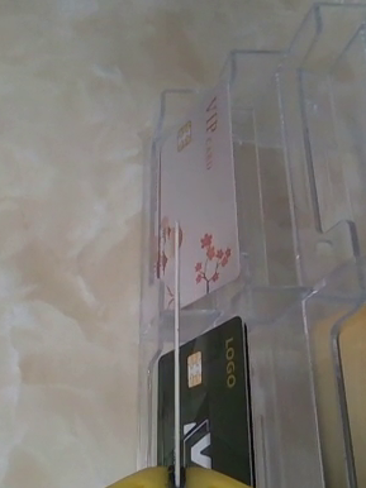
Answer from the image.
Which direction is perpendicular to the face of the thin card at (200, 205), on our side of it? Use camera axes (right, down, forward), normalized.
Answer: [-0.81, -0.28, -0.52]
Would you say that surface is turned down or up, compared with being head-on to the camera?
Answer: Up
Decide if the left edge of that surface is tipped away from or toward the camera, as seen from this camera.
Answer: Away from the camera
